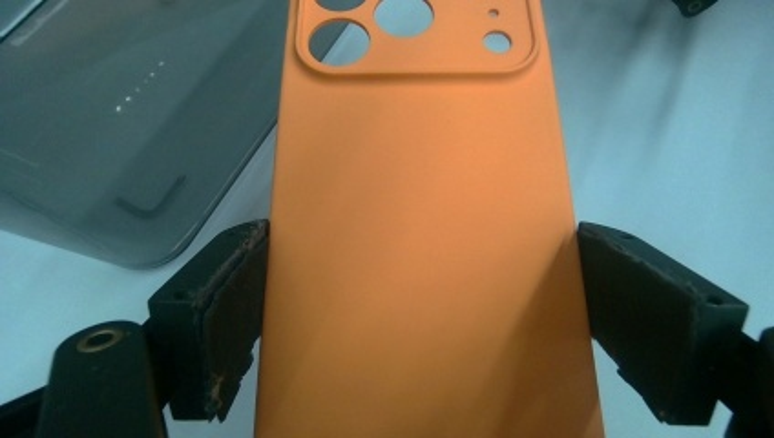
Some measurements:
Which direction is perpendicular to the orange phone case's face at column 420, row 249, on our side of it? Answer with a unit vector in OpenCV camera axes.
(0.00, -0.27, -0.96)

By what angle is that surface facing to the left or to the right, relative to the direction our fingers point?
0 deg

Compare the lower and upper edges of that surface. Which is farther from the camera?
upper

